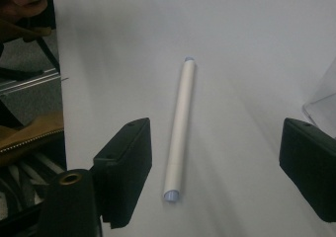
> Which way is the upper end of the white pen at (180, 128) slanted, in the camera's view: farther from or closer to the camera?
Farther from the camera.
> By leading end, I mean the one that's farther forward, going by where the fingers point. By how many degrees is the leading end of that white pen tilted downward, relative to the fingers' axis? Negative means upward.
-41
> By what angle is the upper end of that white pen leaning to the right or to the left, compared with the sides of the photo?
8° to the right.
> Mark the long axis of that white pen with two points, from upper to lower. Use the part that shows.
(190, 57) and (170, 201)
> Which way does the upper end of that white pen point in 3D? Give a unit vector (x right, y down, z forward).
[0.15, -0.86, 0.49]
